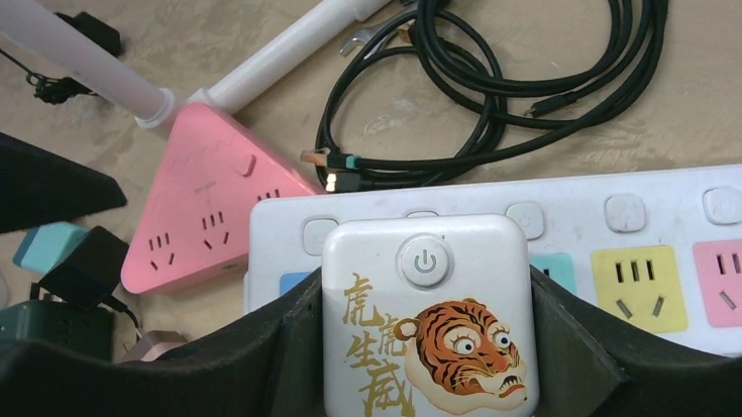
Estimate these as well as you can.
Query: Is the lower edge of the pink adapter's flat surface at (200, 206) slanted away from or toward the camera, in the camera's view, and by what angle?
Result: 13 deg toward the camera.
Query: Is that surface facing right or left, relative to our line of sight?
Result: Left.
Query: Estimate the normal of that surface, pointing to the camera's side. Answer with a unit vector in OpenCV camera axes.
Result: [-0.33, -0.17, -0.93]
